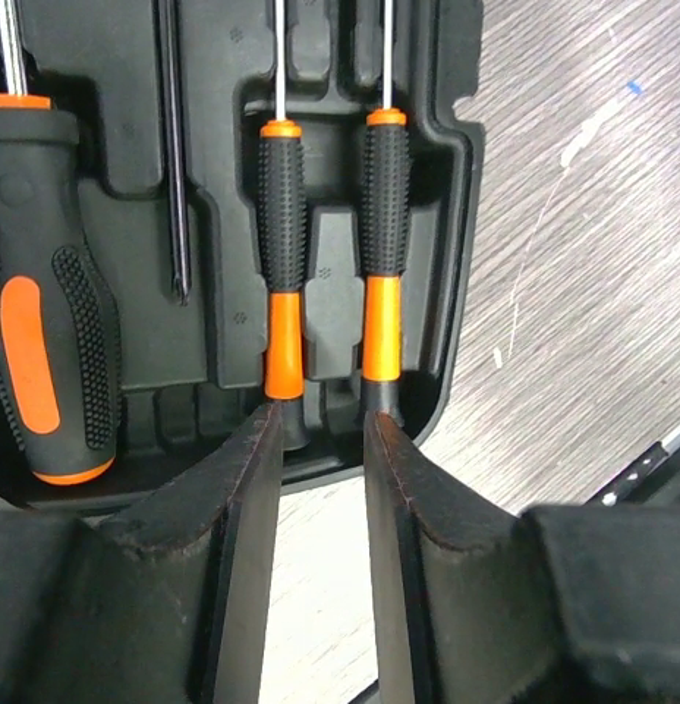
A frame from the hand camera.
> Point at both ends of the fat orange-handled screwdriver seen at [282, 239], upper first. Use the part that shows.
[278, 0] and [286, 448]
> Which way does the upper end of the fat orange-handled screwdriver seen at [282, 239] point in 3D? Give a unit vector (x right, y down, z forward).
[0.01, -0.96, -0.27]
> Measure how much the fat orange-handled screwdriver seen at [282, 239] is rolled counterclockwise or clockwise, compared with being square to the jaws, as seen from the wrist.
Counterclockwise by 1°.
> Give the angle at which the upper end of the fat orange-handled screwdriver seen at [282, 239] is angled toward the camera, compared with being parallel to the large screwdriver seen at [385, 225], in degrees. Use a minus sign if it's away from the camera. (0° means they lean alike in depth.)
1
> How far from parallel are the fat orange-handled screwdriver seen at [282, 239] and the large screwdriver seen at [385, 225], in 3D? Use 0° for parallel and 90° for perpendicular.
1°.
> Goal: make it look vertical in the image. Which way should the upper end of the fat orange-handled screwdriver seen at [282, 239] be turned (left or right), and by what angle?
Turn it right by 1°.
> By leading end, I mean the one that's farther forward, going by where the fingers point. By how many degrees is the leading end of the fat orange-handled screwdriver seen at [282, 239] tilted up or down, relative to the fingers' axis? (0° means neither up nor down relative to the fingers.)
Up by 55°.
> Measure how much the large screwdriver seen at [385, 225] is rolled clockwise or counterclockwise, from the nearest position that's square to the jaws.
0°.
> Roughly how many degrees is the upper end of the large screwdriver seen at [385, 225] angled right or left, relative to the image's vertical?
Right by 2°.
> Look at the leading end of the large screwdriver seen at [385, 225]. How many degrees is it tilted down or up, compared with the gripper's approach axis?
Up by 54°.
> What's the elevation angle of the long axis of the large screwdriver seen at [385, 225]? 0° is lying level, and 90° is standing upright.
2°.
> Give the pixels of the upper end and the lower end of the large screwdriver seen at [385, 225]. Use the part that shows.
[391, 0] and [379, 420]
